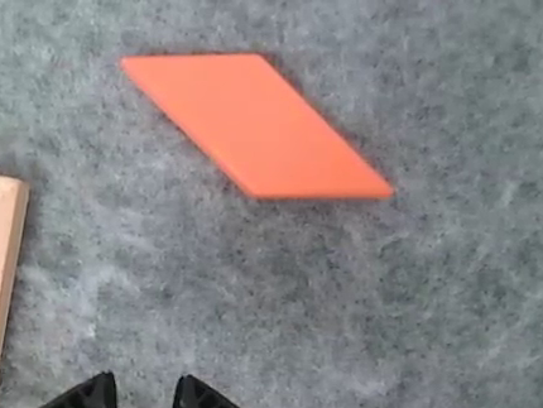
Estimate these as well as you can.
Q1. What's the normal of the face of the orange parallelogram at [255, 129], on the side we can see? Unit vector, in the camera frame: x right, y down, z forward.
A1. x=0.14, y=-0.07, z=-0.99

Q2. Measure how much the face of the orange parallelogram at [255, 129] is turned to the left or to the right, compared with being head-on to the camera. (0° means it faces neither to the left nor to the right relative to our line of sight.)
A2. 6° to the right

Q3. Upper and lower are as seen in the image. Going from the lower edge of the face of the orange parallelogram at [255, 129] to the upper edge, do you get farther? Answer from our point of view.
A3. yes

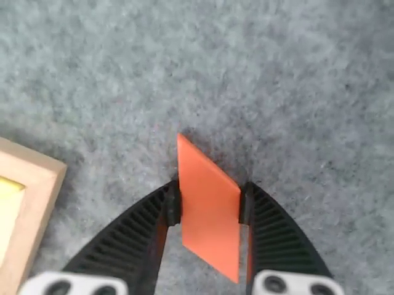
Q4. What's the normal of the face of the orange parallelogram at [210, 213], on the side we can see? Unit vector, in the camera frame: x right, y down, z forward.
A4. x=-0.08, y=0.35, z=-0.93

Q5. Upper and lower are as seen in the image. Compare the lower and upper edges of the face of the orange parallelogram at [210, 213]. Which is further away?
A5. the lower edge

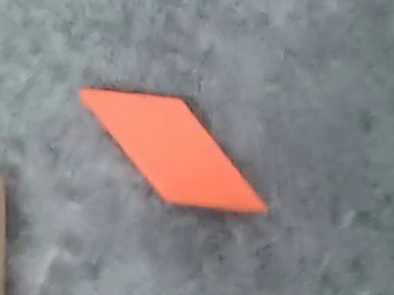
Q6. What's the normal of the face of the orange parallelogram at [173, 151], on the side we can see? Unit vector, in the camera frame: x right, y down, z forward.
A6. x=0.16, y=-0.19, z=-0.97

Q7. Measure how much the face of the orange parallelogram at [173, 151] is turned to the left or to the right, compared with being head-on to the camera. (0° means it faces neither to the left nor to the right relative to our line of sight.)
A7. 6° to the right

